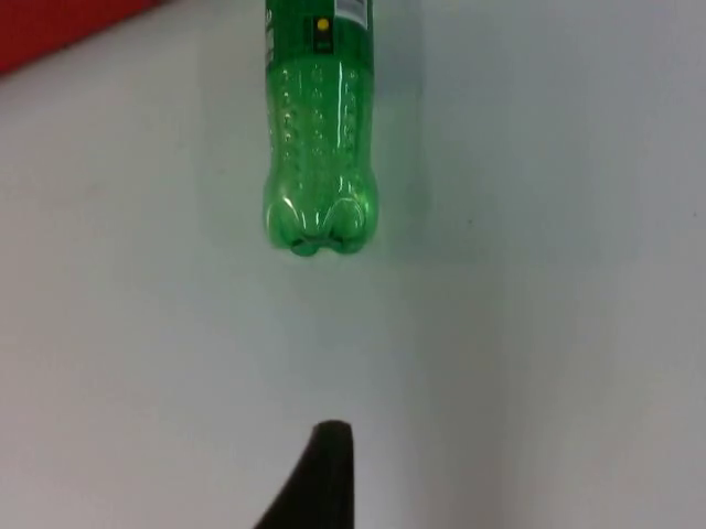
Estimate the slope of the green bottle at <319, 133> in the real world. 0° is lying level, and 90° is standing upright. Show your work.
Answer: Ends: upper <319, 0>; lower <319, 255>
Axis, lower to upper (right, down, forward): [0.00, -0.99, 0.11]
Up: [-0.05, -0.22, -0.98]
Result: 6 degrees
